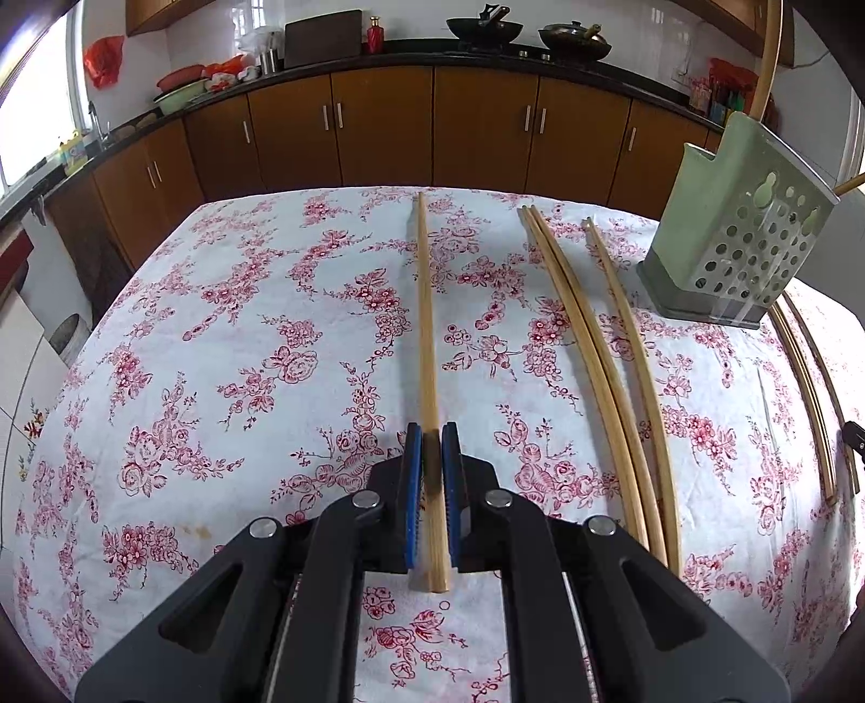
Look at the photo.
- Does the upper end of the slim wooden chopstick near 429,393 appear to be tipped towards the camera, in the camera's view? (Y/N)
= N
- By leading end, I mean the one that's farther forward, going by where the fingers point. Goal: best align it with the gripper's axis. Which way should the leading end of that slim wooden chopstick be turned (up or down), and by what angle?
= turn it down by 37 deg
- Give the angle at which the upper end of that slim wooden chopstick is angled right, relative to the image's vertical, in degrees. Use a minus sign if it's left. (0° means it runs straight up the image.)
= -2
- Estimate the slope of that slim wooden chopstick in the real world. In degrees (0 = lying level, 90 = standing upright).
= 1 deg
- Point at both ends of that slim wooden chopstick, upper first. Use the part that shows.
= 421,192 and 438,592
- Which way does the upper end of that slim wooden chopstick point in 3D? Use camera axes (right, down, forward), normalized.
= (-0.04, -0.79, 0.61)
